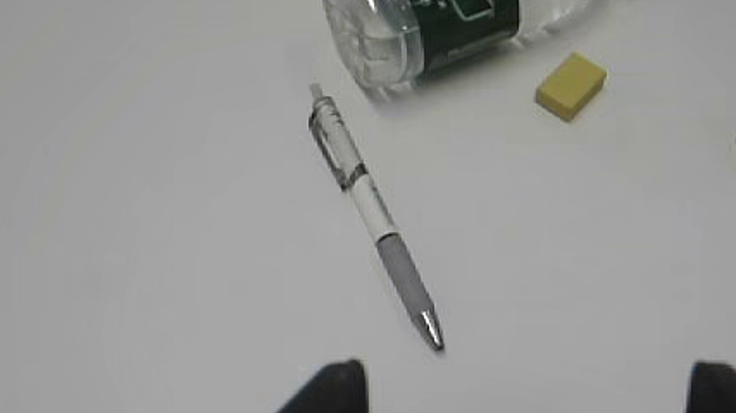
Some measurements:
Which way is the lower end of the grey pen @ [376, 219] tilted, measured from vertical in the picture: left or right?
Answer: Right
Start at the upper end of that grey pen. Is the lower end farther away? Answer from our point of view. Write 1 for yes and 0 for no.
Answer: 0
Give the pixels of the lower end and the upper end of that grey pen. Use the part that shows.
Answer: [442, 349] and [308, 87]
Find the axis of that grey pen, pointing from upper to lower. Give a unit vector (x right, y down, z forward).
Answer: [0.39, 0.77, -0.51]
